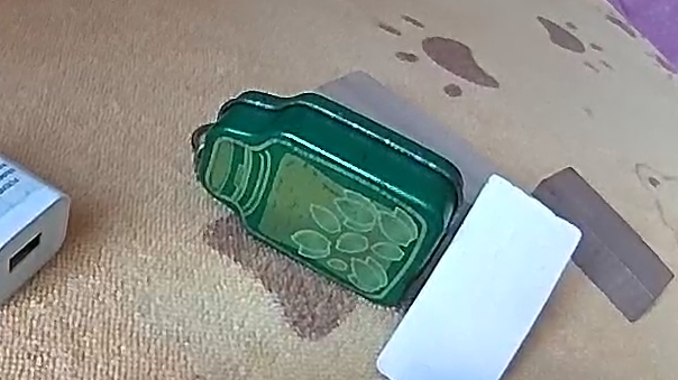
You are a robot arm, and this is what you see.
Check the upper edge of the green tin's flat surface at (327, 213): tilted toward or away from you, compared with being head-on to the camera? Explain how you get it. Normal (right, down, forward): [-0.35, 0.56, -0.75]
Result: Toward me.
